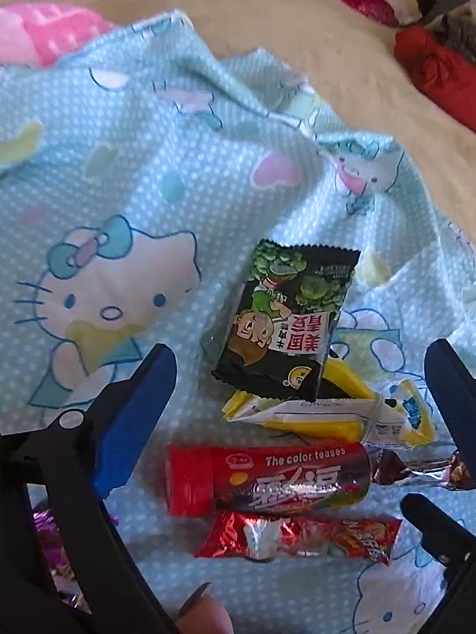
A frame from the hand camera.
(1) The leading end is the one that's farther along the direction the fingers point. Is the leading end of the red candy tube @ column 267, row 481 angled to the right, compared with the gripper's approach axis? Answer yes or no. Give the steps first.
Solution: Ends: right column 371, row 474; left column 164, row 475
Axis, left to right (right, down, forward): [0.97, 0.15, 0.20]
Fingers: [0.14, -0.42, 0.90]
Result: yes
